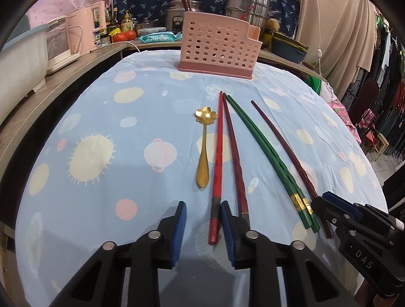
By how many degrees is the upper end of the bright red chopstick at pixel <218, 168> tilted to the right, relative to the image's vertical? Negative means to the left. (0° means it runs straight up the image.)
3

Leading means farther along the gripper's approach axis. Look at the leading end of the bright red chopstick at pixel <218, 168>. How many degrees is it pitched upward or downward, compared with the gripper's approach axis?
37° up

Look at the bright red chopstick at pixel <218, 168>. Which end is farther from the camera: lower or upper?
upper

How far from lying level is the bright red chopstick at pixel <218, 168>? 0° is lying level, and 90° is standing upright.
0°

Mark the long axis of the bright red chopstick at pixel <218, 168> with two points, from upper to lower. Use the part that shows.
<221, 91> and <212, 245>

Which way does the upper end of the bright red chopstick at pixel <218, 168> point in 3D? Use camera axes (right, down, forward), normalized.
x=0.11, y=-0.74, z=0.66

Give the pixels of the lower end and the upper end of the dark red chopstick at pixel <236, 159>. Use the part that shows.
<244, 226> and <222, 93>

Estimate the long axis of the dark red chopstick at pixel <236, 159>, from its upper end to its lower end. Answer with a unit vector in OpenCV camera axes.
x=0.00, y=0.75, z=-0.66

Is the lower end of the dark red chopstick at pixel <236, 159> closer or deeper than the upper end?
closer

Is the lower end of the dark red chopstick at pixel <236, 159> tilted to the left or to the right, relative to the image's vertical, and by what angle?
9° right

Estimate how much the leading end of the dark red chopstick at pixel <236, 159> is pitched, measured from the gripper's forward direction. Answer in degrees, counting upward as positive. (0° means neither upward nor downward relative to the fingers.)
38

